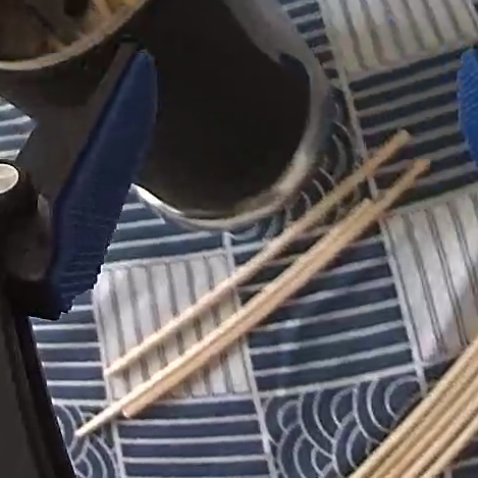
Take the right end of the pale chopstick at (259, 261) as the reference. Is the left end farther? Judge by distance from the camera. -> yep
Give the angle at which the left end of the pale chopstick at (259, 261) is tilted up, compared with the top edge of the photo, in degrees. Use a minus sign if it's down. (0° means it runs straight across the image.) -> -39
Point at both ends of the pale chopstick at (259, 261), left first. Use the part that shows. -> (104, 375) and (406, 132)
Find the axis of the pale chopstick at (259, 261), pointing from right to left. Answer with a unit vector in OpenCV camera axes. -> x=-0.75, y=0.65, z=0.15
